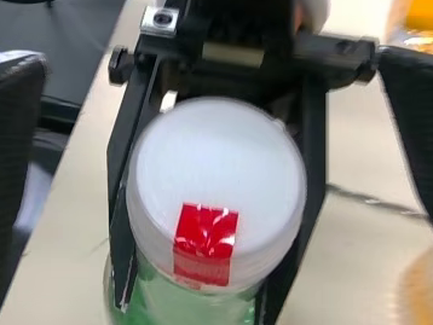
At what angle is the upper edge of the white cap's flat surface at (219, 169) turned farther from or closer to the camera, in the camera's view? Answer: 27° farther
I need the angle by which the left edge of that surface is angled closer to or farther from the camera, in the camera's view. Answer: 7° closer
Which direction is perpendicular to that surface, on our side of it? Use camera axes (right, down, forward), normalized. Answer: [0.10, -0.46, -0.88]
